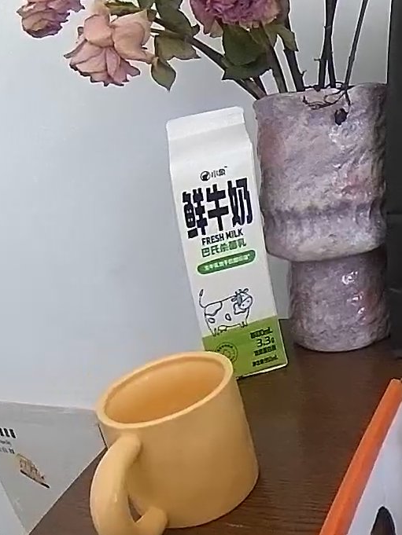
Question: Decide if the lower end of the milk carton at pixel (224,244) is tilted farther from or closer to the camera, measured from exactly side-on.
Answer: Farther

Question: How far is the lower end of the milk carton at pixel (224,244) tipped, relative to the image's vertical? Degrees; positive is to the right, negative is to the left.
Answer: 9

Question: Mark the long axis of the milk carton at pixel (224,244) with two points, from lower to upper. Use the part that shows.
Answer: (250,375) and (209,111)

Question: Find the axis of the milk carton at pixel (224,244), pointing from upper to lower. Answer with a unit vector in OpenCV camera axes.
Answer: x=0.21, y=0.96, z=0.18

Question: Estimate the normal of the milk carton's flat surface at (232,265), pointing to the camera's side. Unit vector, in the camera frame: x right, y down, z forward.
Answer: x=0.06, y=0.20, z=-0.98

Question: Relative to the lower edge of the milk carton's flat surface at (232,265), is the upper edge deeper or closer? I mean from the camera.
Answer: Closer

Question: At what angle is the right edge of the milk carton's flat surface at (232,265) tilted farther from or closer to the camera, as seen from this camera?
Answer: Farther by 6 degrees

